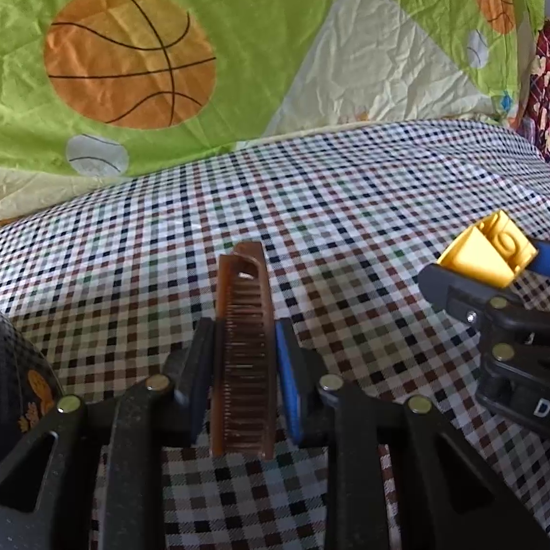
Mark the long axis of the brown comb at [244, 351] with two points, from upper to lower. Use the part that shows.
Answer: [243, 241] and [244, 459]
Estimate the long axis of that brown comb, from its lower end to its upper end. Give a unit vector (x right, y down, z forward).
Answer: (-0.06, -0.87, 0.49)
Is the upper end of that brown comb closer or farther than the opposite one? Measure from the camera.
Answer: farther
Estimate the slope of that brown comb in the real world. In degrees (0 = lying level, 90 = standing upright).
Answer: 12 degrees
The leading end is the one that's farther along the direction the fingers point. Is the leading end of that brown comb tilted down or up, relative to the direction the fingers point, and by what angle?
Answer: 41 degrees up
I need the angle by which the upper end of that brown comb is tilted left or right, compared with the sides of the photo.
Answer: 0 degrees
